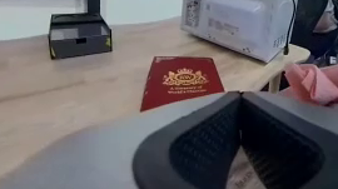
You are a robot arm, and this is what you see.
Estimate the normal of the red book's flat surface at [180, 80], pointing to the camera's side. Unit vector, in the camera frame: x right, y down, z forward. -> x=-0.04, y=-0.78, z=-0.63
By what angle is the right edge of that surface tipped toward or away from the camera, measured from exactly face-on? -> 0 degrees
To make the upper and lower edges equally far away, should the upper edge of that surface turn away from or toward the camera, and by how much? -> Turn it toward the camera by 55 degrees
